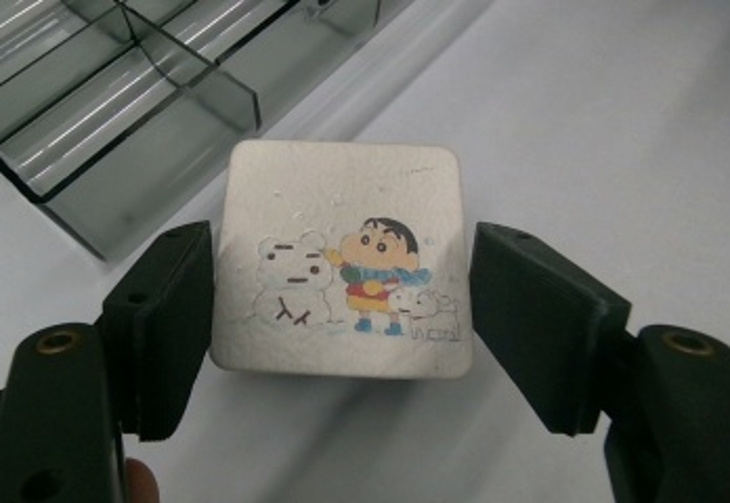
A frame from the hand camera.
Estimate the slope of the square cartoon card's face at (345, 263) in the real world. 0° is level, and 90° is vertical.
3 degrees

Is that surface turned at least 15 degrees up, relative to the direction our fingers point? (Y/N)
Y

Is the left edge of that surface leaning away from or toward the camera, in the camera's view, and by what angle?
toward by 3 degrees

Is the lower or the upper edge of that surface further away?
upper

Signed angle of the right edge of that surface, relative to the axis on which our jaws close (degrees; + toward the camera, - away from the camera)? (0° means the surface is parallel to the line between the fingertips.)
1

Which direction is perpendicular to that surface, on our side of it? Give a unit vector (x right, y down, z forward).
[0.09, -0.36, -0.93]

